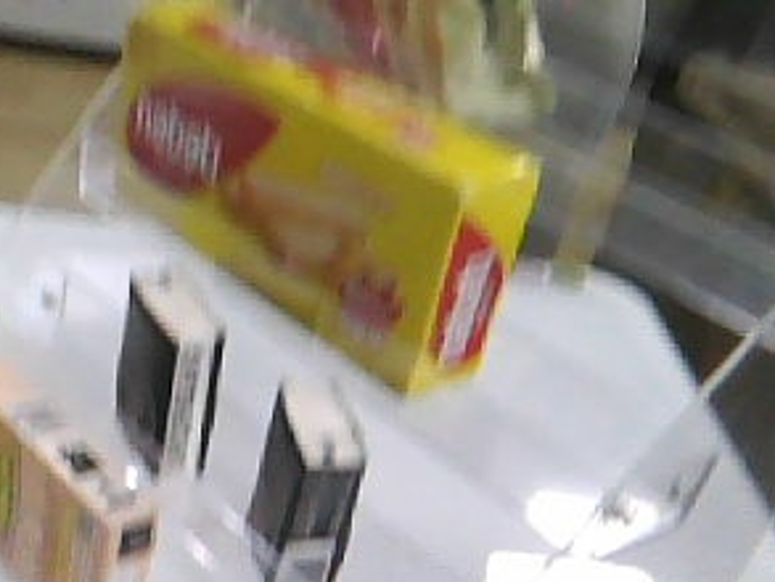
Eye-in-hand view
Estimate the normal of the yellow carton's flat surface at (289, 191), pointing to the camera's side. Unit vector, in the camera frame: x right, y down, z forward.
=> (-0.71, 0.20, -0.68)
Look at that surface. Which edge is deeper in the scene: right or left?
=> left
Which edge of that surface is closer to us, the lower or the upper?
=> upper
